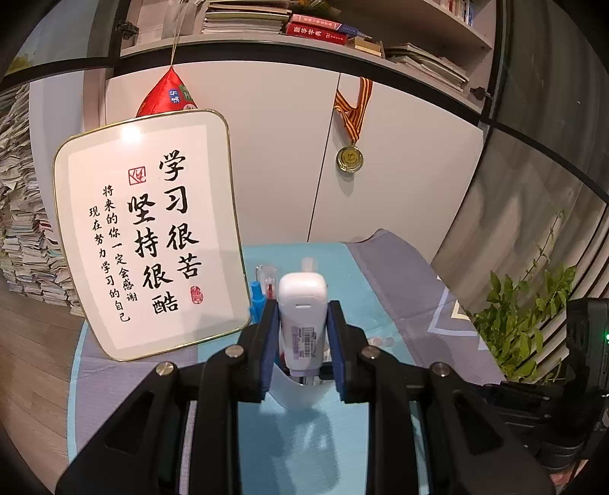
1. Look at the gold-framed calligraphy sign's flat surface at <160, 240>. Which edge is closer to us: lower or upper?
upper
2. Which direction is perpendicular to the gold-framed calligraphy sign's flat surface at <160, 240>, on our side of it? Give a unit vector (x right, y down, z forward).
x=0.52, y=0.20, z=-0.83
